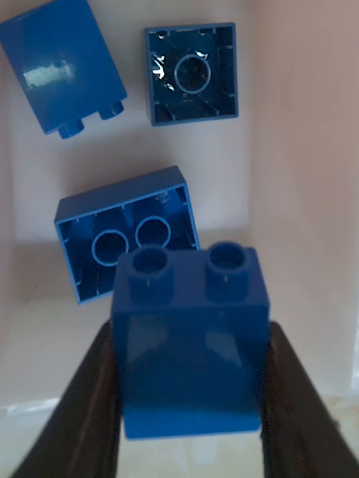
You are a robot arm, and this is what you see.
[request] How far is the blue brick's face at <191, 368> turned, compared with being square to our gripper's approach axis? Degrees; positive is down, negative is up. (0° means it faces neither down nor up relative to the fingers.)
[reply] -11
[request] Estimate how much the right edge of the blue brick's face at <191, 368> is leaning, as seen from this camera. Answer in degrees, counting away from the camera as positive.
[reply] 4
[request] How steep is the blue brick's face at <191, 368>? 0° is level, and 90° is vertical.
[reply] 10°
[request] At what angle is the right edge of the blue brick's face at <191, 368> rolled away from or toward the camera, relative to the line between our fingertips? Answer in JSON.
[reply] {"direction": "away", "degrees": 2}
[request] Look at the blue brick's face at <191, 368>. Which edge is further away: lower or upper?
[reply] lower
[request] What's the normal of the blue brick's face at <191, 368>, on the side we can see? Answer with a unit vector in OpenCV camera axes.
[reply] x=0.02, y=0.52, z=-0.85
